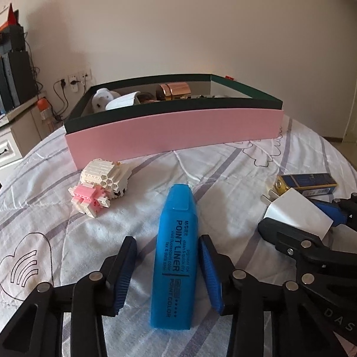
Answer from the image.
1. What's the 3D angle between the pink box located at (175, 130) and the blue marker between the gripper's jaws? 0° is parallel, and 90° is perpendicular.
70 deg.
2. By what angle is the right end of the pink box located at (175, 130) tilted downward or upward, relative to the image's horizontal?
Upward by 7 deg.
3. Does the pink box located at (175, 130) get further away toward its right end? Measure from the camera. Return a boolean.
True
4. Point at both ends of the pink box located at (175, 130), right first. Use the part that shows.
(284, 124) and (68, 152)
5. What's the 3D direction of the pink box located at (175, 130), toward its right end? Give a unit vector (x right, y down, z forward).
x=0.95, y=-0.19, z=0.23
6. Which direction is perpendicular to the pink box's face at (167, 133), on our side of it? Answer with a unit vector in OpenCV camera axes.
x=0.30, y=0.58, z=-0.76
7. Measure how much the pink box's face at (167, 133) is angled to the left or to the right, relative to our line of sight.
To the right by 16 deg.
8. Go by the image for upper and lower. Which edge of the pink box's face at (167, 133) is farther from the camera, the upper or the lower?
The lower edge.
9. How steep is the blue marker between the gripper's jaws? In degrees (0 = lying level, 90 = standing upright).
8 deg.
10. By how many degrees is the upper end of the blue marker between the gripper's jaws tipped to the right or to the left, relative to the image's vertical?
To the right by 4 deg.
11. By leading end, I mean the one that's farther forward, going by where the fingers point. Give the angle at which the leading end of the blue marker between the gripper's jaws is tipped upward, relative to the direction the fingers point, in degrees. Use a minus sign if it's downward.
36
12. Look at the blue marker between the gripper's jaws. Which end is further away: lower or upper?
The upper end.
